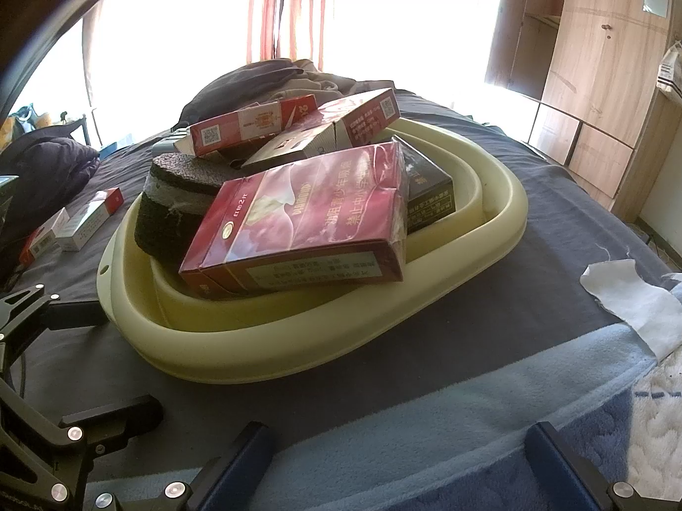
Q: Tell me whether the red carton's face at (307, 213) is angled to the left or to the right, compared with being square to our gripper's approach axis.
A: left
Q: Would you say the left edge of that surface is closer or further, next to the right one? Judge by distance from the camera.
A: further
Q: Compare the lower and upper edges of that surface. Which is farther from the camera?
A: upper
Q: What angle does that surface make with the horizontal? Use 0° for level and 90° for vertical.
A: 16°
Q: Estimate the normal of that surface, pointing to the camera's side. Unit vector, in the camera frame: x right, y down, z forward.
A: x=-0.28, y=-0.64, z=-0.72
